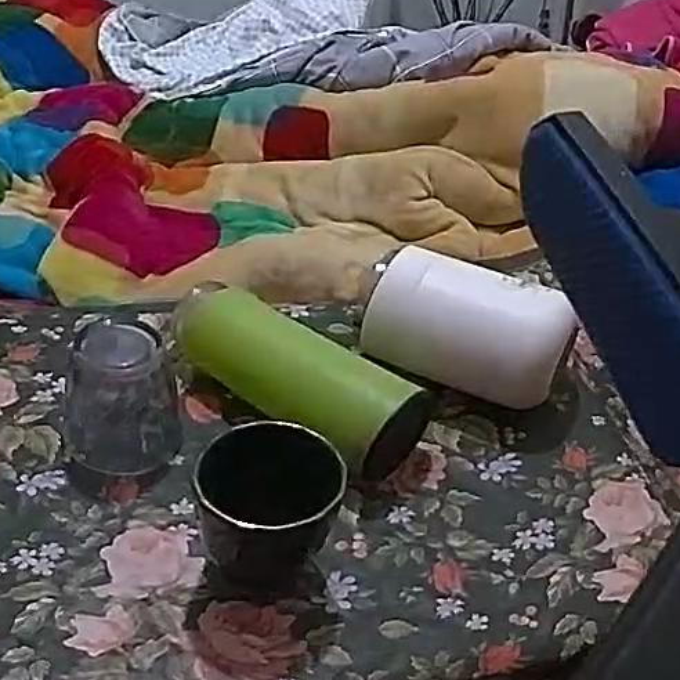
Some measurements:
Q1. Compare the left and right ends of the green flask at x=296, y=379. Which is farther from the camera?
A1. Left

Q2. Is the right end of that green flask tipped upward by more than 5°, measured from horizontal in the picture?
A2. No

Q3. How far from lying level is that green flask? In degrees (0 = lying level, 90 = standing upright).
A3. 2°

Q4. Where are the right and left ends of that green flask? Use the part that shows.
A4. x=416, y=444 and x=178, y=307

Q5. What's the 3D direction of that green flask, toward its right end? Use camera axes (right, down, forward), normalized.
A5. (0.77, 0.43, -0.47)

